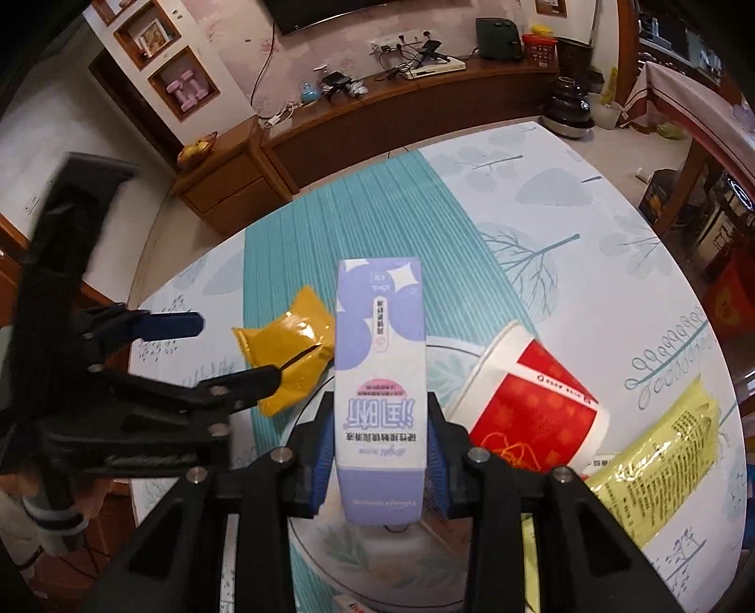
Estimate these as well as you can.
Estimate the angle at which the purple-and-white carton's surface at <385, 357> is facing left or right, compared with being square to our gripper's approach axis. left by 5 degrees
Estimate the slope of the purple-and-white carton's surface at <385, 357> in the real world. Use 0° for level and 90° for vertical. 16 degrees
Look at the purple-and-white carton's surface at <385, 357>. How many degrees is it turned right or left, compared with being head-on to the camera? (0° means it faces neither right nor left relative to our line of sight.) left by 2 degrees
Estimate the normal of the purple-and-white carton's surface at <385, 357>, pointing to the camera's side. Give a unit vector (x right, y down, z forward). x=-0.07, y=-0.30, z=-0.95
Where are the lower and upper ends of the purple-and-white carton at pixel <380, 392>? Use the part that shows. <382, 525> and <378, 258>
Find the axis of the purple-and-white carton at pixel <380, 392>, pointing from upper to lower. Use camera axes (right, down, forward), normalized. x=0.02, y=0.97, z=-0.26
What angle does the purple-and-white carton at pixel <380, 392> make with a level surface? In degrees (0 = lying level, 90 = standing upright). 12 degrees
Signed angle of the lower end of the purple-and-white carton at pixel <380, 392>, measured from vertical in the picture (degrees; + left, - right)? -1
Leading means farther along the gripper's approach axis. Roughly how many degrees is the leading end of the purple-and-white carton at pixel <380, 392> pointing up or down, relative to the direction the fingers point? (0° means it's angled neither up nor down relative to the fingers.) up by 64 degrees
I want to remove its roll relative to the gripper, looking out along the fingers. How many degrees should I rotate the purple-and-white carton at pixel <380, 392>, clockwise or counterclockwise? turn it clockwise by 1 degree
